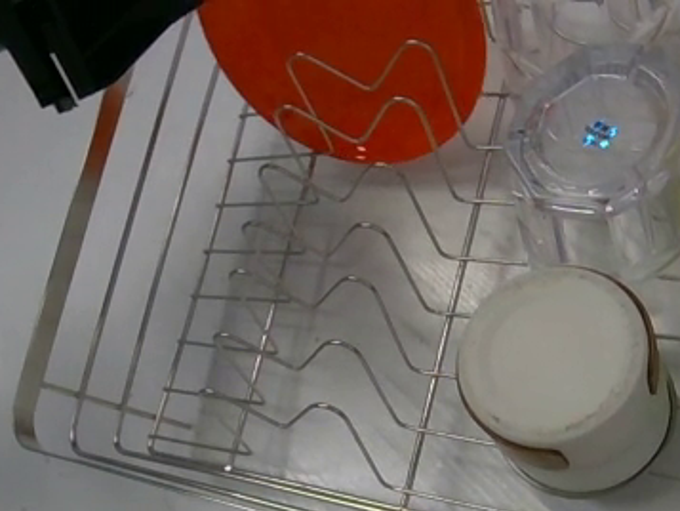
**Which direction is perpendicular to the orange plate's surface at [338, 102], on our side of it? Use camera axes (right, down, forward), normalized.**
[-0.32, 0.65, -0.70]

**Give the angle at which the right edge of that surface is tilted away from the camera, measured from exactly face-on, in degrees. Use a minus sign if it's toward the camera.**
-22

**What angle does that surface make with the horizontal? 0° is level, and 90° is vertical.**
63 degrees

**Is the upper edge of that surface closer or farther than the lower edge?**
Closer

